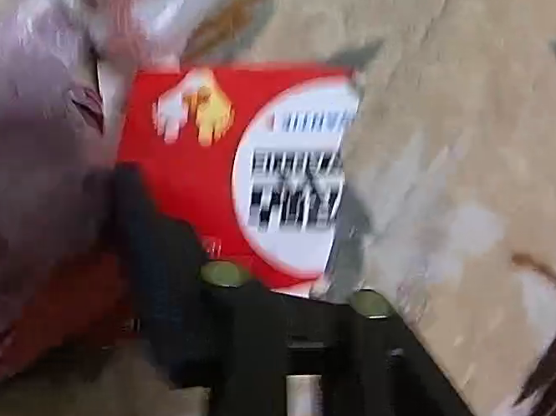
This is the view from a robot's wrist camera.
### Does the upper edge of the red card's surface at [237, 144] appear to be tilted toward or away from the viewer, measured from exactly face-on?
Away

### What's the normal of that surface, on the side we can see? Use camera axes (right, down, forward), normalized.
(0.10, -0.40, -0.91)

